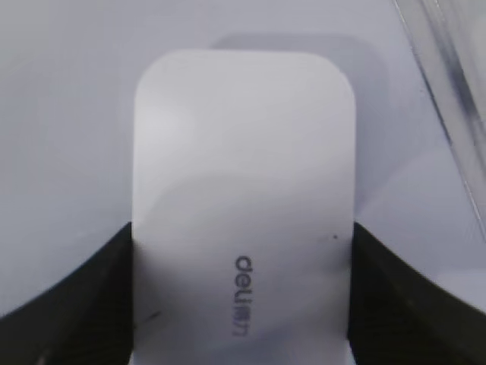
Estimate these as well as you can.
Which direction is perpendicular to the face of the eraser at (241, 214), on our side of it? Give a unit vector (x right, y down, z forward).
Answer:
[0.03, 0.05, -1.00]
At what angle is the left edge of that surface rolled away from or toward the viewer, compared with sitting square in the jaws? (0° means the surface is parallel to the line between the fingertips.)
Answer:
0°
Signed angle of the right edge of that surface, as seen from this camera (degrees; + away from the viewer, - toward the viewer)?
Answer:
1
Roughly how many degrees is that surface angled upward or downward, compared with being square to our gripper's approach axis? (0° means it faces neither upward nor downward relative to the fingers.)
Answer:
24° upward
